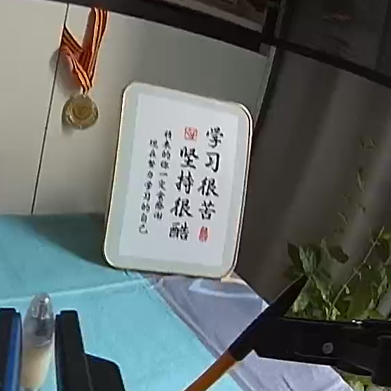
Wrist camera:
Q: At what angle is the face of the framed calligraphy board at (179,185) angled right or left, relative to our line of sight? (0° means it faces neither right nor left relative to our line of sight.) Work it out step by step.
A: Normal (right, down, forward): x=0.43, y=0.00, z=-0.90
Result: right by 23°
